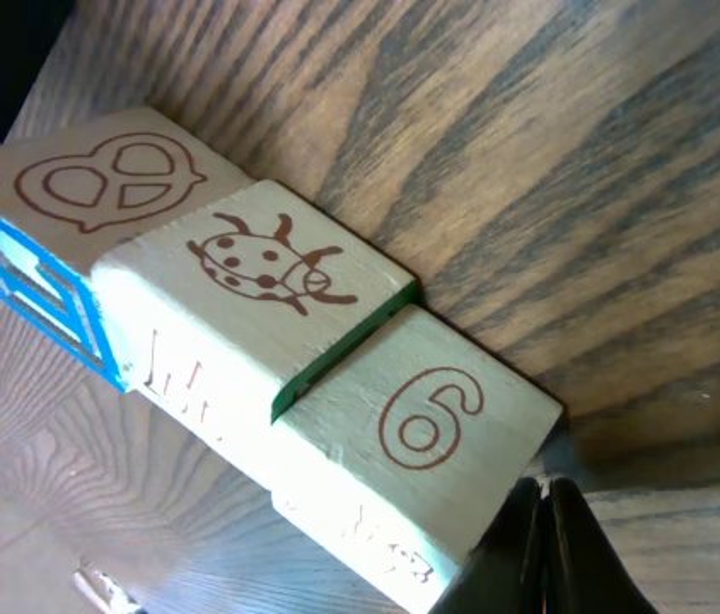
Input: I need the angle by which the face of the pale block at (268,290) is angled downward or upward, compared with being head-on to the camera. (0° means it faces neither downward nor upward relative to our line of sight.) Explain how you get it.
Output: Normal (right, down, forward): [0.10, -0.59, -0.80]
Result: Up by 37°.
